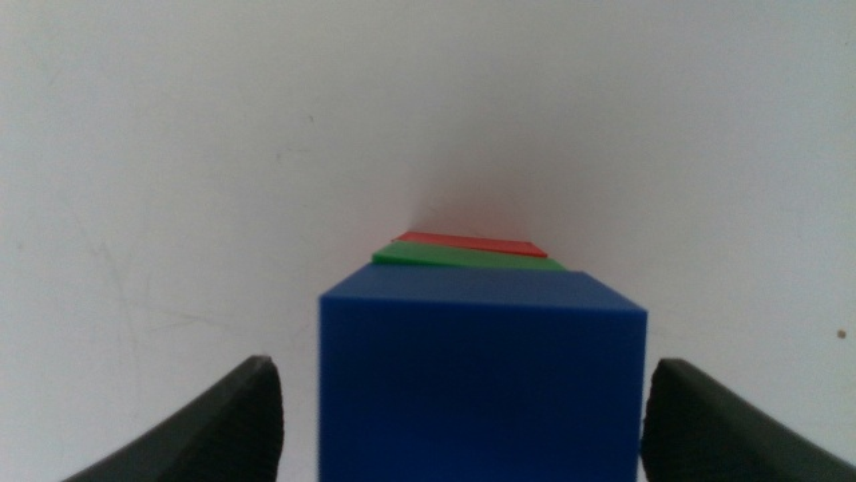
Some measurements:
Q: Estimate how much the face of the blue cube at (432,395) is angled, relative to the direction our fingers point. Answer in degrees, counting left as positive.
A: 2
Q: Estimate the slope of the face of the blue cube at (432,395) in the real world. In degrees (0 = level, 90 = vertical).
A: 1°.
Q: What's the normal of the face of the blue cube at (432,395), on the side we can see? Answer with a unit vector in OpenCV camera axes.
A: [-0.04, 0.06, -1.00]
